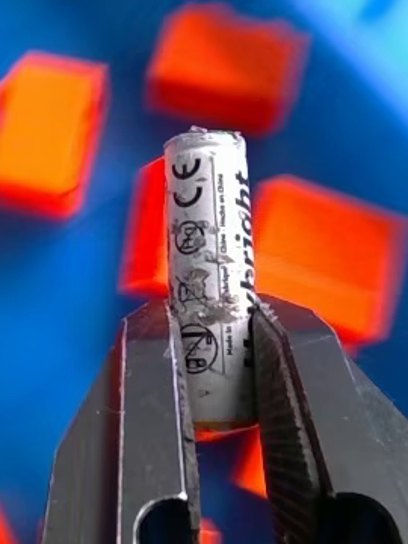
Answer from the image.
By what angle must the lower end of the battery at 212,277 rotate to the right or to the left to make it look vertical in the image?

Turn it 2 degrees left

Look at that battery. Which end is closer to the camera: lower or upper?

Lower

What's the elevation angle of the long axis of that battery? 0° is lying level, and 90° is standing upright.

4 degrees

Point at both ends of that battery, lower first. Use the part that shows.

216,428 and 207,126

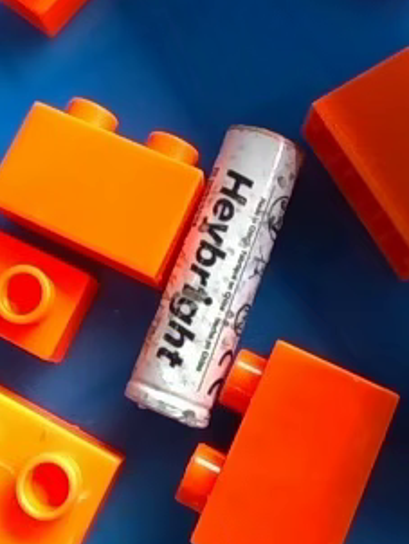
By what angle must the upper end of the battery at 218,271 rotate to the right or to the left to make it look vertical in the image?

Turn it 21 degrees left

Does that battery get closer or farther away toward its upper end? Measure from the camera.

Farther away

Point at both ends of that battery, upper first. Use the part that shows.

271,131 and 164,416

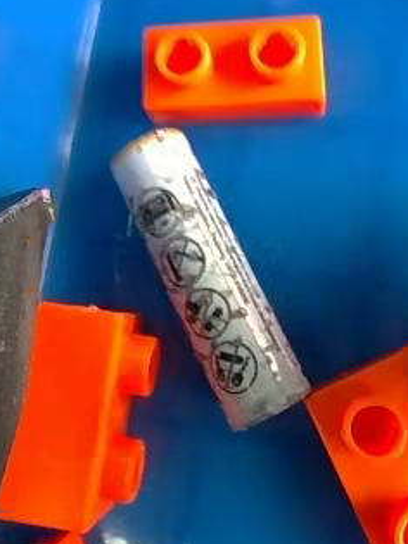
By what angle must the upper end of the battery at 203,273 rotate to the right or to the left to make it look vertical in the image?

Turn it 25 degrees right

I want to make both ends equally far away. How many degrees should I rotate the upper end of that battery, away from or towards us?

Turn it 7 degrees towards us

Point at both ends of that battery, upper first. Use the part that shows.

138,137 and 272,417

